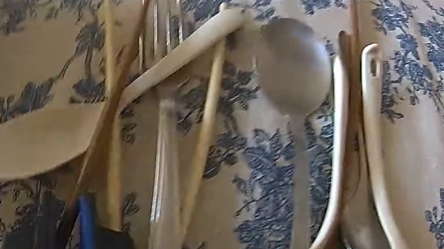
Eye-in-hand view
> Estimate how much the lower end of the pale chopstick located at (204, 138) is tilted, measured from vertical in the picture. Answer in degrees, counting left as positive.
12
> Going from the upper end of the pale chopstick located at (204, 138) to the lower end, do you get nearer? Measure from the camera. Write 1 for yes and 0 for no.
1
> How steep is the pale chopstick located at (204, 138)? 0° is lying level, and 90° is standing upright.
2 degrees
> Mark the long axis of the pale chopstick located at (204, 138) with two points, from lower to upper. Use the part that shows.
(180, 237) and (221, 37)
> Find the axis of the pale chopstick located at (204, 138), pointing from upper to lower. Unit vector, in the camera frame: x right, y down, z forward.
x=-0.15, y=0.84, z=-0.53
